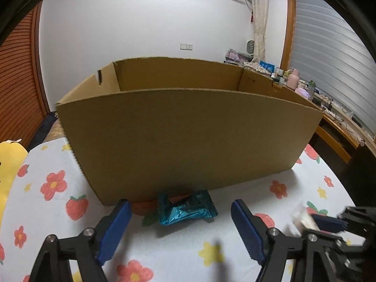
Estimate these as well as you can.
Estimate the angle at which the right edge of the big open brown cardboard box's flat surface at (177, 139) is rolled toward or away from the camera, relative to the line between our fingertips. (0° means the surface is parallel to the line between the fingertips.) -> away from the camera by 14 deg
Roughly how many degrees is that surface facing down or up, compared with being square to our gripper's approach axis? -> down by 33 deg
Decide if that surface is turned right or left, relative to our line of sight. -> right
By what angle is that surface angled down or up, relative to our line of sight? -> down by 40 deg
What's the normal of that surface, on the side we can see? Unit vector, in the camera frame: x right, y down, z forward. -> x=0.28, y=0.63, z=-0.73
